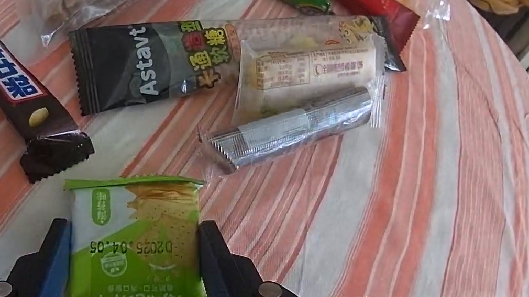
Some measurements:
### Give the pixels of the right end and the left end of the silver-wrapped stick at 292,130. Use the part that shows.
378,99 and 204,159

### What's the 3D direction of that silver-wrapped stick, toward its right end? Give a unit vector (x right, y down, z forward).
[0.83, -0.28, 0.49]

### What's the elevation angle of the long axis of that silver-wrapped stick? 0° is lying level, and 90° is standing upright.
1°

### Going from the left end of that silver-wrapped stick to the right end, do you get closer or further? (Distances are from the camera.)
further

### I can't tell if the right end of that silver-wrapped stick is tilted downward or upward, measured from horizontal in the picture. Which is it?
up

